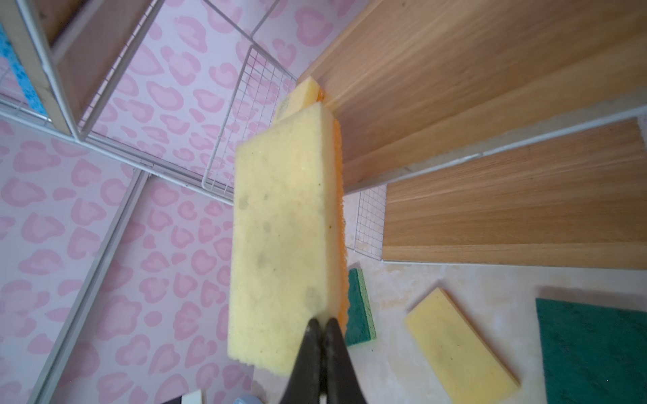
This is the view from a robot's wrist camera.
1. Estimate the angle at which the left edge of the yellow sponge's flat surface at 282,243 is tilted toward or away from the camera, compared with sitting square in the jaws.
37° away from the camera
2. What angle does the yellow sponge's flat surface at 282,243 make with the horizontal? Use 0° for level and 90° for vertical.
19°
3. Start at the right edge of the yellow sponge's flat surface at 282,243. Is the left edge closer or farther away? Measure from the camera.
farther away
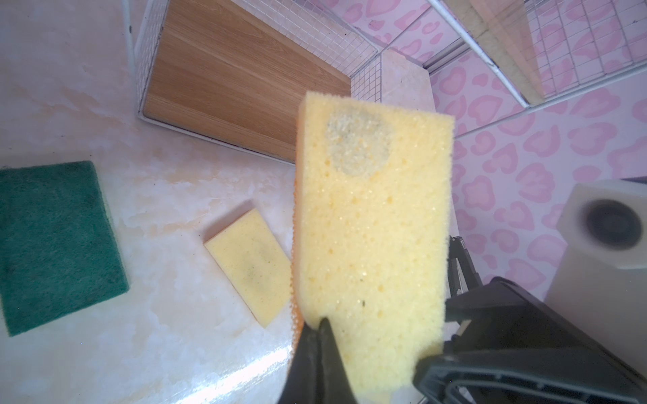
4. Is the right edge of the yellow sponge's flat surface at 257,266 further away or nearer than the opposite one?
further away
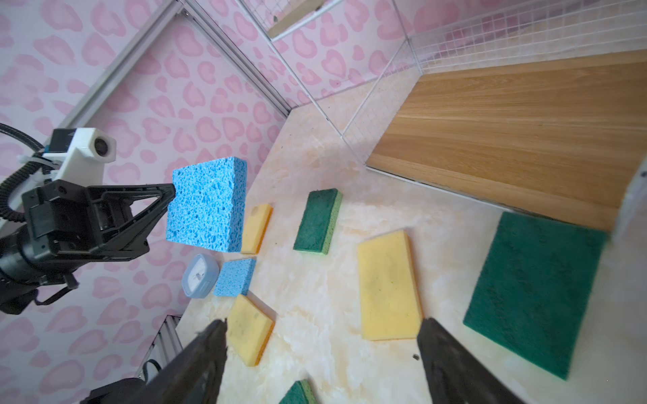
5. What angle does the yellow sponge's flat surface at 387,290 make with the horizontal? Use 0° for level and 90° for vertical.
2°
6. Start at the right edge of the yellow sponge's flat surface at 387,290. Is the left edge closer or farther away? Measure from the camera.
farther away
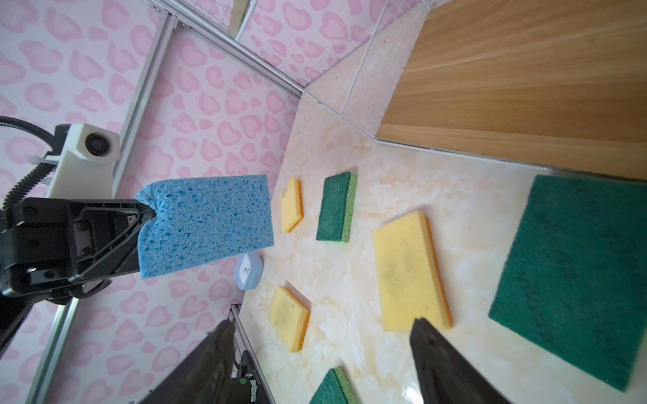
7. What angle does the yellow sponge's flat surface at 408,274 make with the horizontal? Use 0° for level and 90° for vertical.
0°
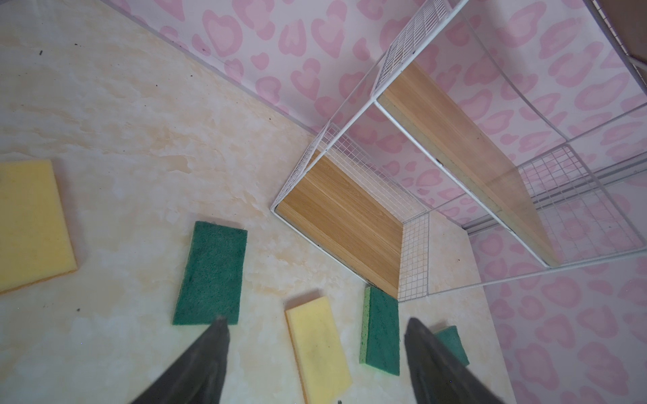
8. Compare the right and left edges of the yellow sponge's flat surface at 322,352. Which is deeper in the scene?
the right edge
